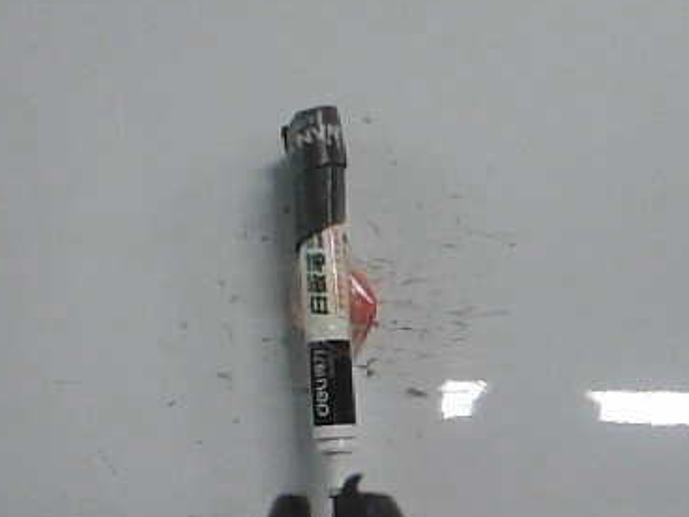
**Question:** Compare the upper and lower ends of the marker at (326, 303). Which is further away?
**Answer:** Upper.

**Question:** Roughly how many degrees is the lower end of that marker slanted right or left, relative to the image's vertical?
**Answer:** Right by 4°.

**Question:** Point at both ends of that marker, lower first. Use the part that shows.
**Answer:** (338, 495) and (314, 106)

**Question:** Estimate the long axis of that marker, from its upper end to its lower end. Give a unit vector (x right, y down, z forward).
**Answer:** x=0.06, y=0.98, z=-0.20

